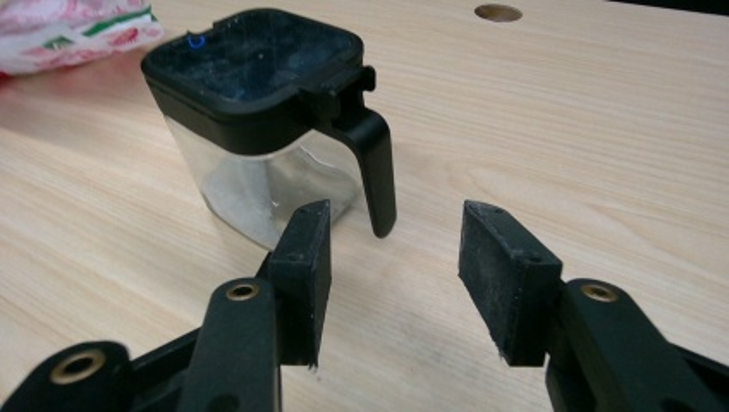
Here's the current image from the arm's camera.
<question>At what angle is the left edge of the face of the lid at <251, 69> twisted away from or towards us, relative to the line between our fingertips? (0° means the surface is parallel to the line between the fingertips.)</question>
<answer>2 degrees away from us</answer>
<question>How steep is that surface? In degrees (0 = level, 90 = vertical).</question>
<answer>2 degrees</answer>
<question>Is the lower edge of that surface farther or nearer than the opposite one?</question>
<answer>Nearer</answer>
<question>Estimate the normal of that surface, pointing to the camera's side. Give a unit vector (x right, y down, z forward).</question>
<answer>(-0.02, -0.64, -0.77)</answer>
